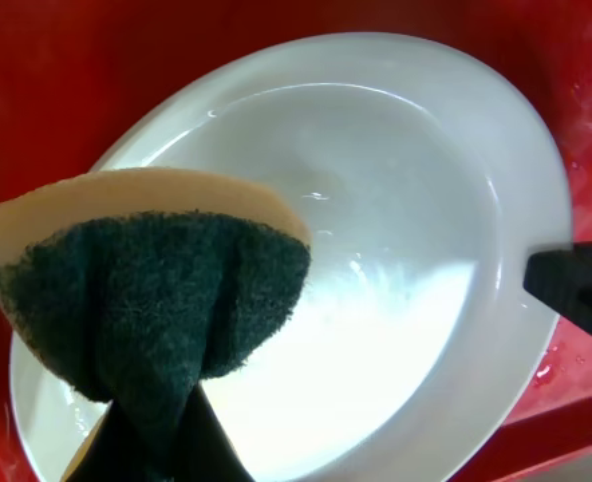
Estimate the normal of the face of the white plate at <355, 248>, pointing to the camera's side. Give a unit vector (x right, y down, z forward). [0.47, 0.34, -0.82]
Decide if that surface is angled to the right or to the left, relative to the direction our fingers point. right
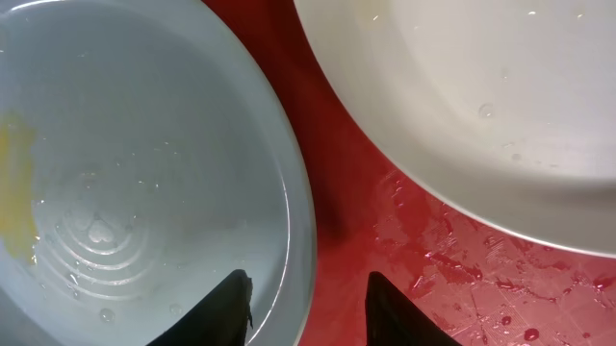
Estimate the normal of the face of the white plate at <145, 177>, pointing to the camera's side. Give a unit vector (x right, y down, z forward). [-0.19, 0.20, -0.96]
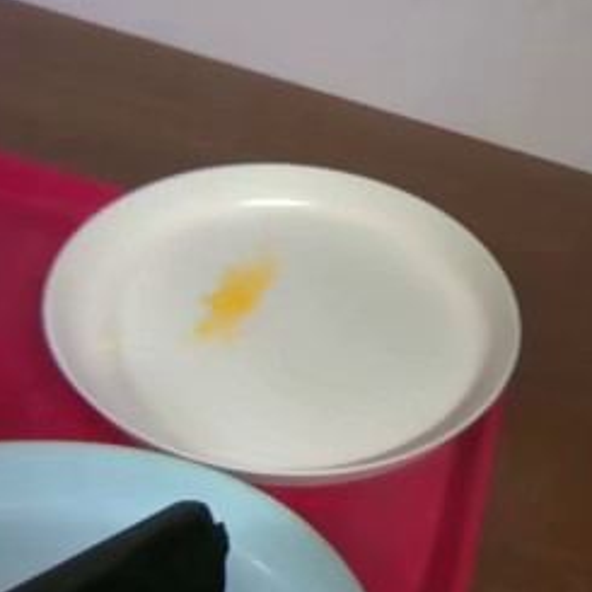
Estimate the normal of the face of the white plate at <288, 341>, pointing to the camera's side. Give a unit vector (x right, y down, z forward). [0.11, -0.71, -0.69]
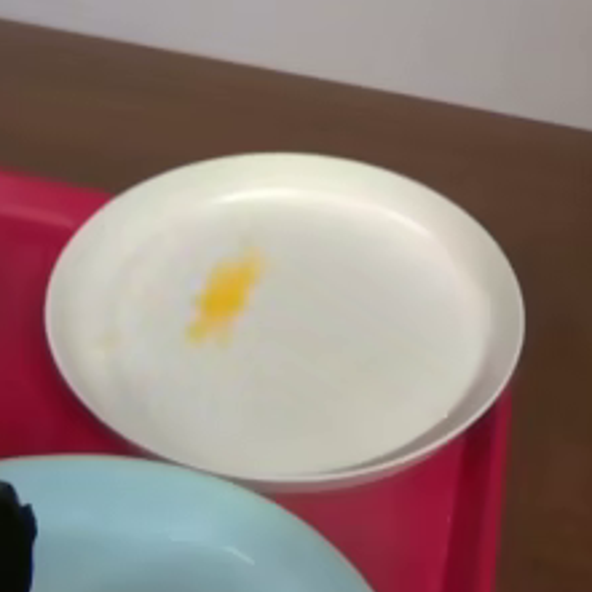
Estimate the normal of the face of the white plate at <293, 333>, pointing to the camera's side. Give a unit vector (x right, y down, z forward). [0.07, -0.71, -0.70]
